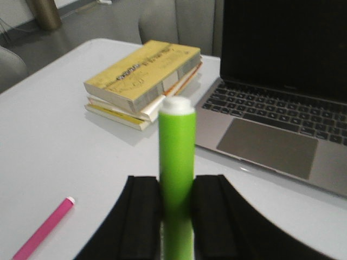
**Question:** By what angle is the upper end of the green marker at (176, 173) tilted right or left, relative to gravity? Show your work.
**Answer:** Ends: upper (176, 96); lower (177, 259)
Axis, lower to upper (right, down, forward): x=-0.01, y=-0.94, z=-0.34
Up: x=-0.14, y=-0.73, z=-0.66
Result: 11° right

